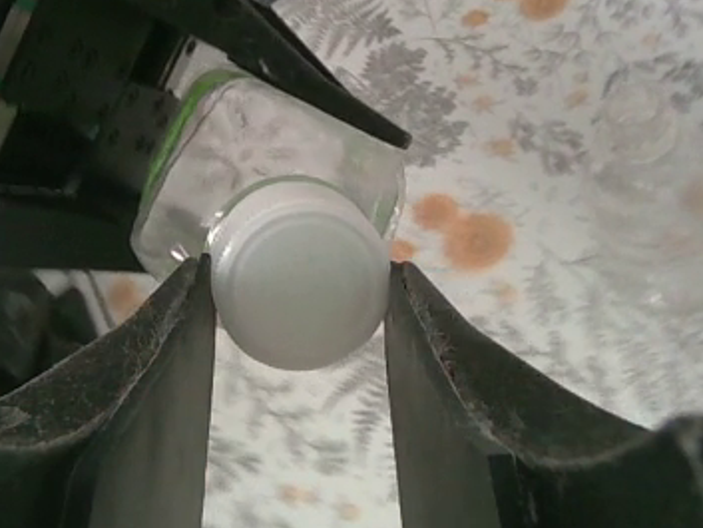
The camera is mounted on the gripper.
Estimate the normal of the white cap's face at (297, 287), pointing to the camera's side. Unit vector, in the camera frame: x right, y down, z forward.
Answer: [0.13, 0.31, -0.94]
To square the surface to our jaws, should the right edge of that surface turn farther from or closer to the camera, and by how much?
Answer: turn it closer to the camera by 5 degrees
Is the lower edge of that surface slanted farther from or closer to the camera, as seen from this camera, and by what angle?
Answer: farther from the camera by 20 degrees
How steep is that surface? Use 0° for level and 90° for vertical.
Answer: 57 degrees
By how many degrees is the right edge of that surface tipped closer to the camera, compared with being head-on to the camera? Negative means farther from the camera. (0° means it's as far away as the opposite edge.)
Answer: -4
